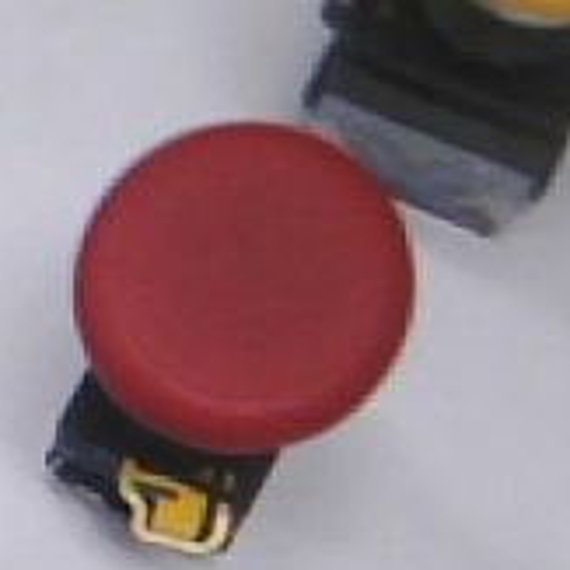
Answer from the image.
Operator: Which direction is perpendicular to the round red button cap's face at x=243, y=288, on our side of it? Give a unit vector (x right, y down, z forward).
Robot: x=0.15, y=-0.30, z=-0.94
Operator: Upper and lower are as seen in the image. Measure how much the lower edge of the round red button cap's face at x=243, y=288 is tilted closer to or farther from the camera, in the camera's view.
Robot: 18 degrees closer
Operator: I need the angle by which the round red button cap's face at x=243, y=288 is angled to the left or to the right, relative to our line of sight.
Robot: 7 degrees right
